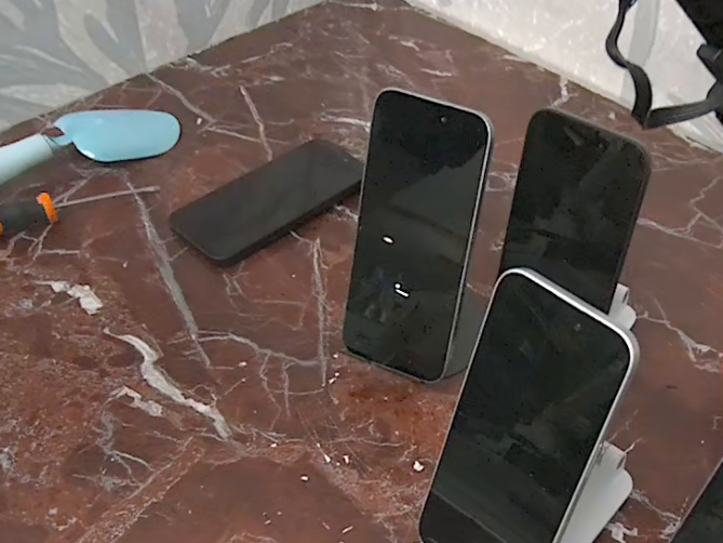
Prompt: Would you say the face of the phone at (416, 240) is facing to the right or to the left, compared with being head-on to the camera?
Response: Left.

